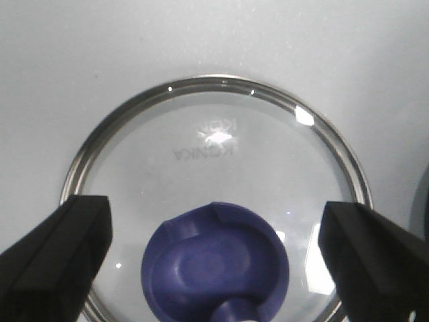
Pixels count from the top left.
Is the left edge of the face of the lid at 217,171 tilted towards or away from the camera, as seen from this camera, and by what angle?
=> Away from the camera by 1°.
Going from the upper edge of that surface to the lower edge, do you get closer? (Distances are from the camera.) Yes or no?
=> No.
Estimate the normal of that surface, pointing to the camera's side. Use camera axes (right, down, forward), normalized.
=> (-0.02, 0.12, -0.99)
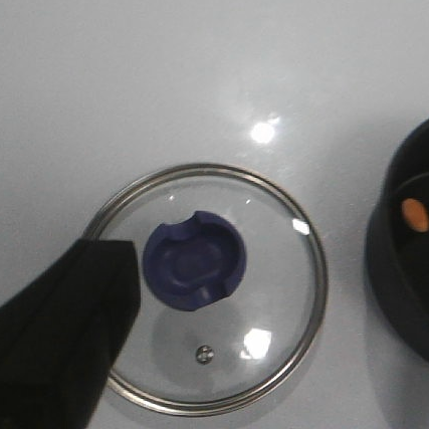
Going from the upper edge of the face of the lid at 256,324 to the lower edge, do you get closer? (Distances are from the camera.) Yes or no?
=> Yes.
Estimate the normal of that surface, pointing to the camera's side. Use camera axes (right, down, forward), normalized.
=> (-0.08, -0.35, -0.93)
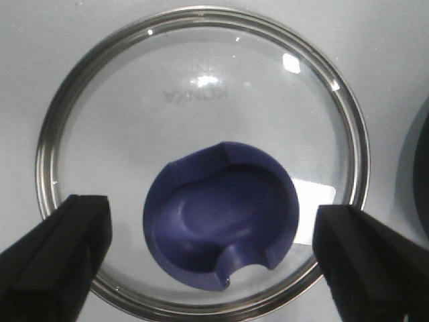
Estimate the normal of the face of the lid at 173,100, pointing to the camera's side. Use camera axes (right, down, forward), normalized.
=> (0.09, 0.22, -0.97)
